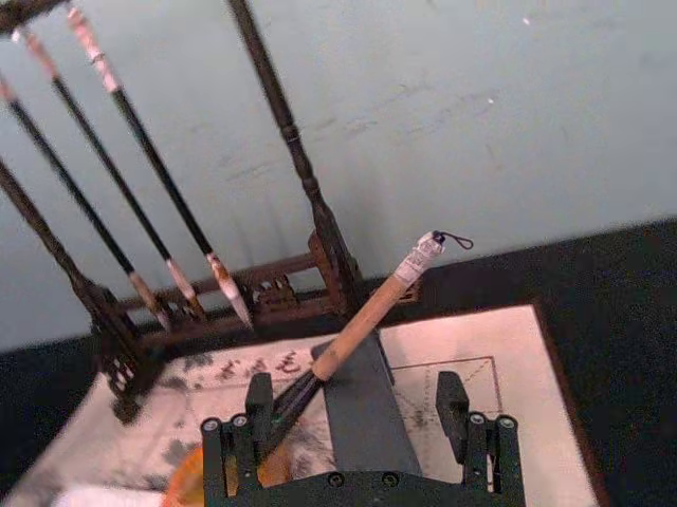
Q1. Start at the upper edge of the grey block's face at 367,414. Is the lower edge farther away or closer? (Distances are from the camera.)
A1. closer

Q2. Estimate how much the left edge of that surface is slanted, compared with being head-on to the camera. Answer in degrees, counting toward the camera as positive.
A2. -19

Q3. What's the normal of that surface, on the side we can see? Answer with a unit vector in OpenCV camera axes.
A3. x=-0.30, y=-0.83, z=-0.47

